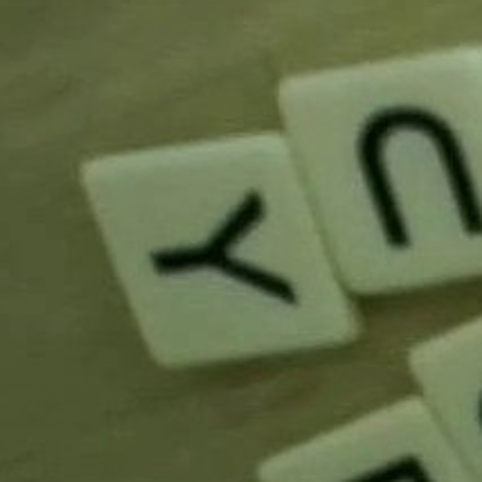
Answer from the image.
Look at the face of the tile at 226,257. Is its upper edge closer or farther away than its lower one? closer
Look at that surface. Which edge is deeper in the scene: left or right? left
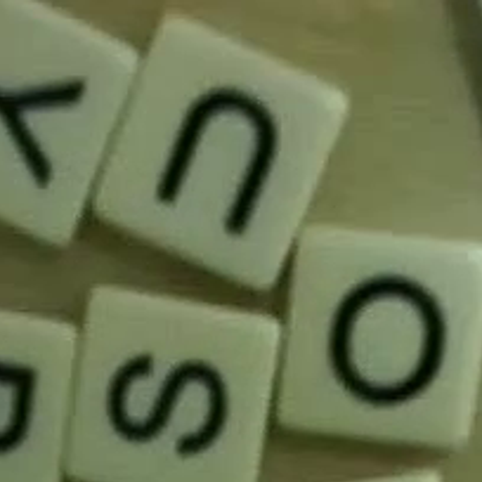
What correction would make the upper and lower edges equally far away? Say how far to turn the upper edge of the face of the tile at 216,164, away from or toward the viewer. turn it 4° toward the viewer
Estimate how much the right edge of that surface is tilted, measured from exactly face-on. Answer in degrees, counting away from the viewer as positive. -3
